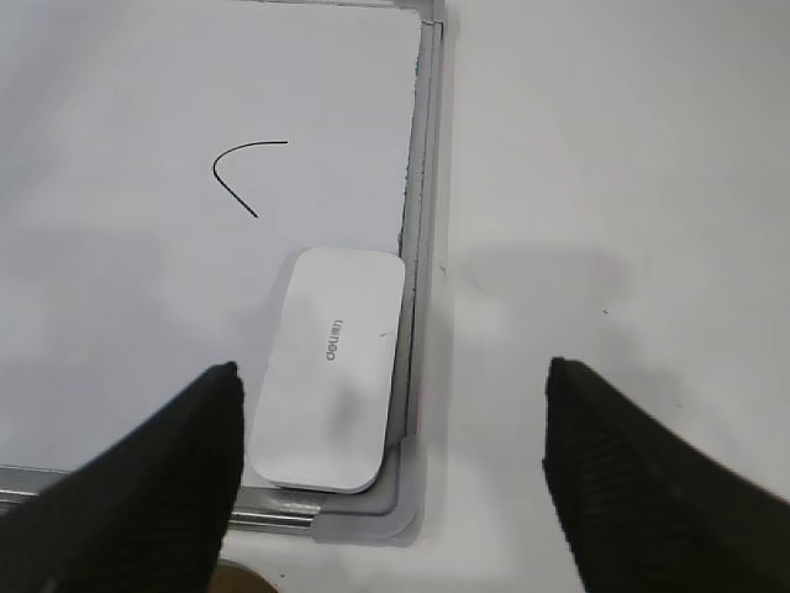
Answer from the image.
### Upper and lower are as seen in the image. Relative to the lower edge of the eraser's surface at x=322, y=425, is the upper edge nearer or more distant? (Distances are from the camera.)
more distant

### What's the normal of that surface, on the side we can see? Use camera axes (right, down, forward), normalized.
[-0.01, -0.45, -0.89]

